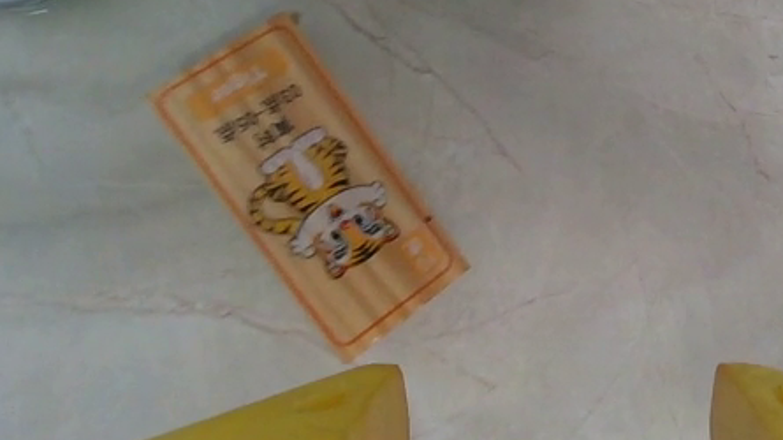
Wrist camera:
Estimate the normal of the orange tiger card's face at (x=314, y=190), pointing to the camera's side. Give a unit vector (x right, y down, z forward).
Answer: x=0.04, y=0.01, z=-1.00
